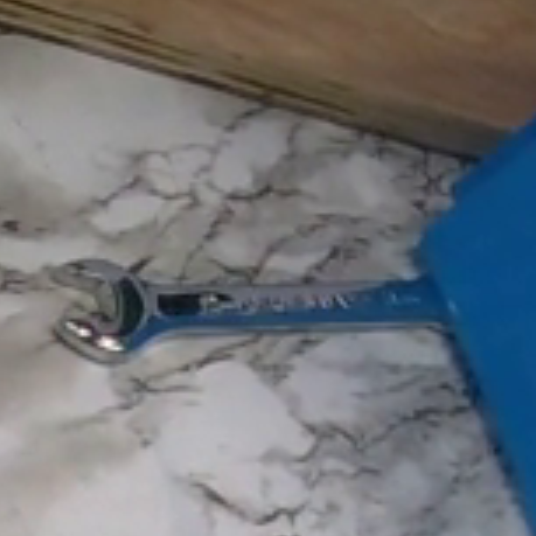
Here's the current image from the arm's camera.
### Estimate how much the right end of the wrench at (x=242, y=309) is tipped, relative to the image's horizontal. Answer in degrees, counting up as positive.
2

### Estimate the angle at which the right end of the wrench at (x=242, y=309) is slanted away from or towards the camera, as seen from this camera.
42° away from the camera

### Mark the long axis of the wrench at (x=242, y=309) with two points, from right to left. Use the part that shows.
(x=447, y=303) and (x=50, y=315)

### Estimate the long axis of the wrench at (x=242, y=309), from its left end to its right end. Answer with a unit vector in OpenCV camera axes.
(0.74, 0.02, 0.67)

